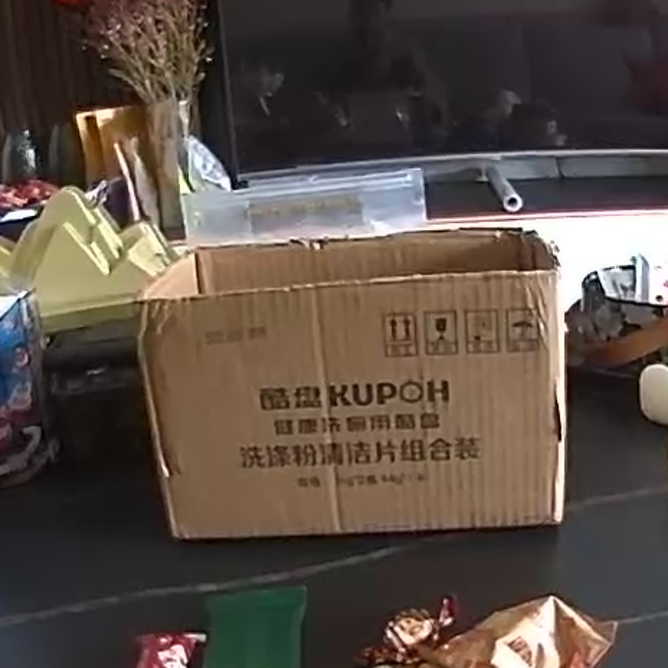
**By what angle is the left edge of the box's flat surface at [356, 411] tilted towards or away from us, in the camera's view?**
Away by 5 degrees

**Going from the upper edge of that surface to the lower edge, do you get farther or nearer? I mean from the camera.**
Farther

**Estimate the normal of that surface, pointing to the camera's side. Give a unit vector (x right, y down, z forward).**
x=-0.11, y=0.31, z=-0.94

